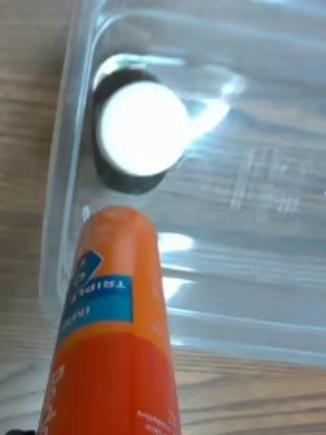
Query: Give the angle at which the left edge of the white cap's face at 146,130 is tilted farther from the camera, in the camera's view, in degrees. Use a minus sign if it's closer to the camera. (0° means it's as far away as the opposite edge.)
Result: -5
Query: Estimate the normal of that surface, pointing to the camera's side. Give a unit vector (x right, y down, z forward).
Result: [0.12, 0.18, -0.98]
